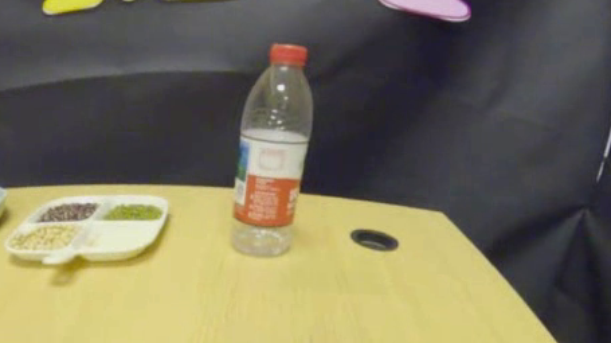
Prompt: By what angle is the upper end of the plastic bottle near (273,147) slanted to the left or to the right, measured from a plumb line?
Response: right by 2 deg

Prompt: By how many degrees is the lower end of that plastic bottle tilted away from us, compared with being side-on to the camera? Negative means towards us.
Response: 6

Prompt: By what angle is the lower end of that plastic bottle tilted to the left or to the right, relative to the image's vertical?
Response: left by 9 deg

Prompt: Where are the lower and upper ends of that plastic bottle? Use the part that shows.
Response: (258,254) and (289,44)

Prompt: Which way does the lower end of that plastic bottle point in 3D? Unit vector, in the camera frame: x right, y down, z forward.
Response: (-0.14, 0.98, 0.15)

